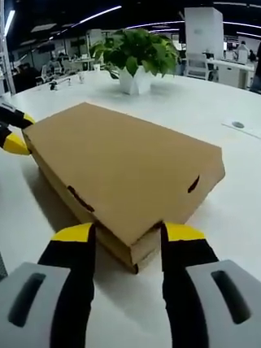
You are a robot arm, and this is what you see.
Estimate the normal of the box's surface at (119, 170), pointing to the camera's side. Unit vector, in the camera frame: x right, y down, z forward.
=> [-0.09, -0.73, -0.68]
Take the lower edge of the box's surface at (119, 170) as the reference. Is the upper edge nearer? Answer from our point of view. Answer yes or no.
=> no
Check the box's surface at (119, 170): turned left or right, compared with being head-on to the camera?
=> left
